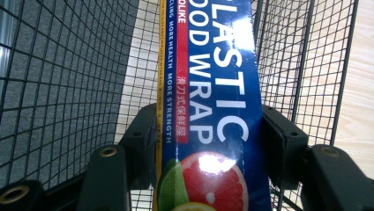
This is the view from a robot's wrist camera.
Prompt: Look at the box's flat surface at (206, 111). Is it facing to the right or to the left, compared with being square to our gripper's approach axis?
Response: to the right

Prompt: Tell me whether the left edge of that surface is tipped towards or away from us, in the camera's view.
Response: towards us

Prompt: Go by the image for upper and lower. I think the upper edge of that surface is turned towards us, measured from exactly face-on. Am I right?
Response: no

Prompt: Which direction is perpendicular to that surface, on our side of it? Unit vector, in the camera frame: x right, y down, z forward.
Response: (0.16, -0.23, -0.96)

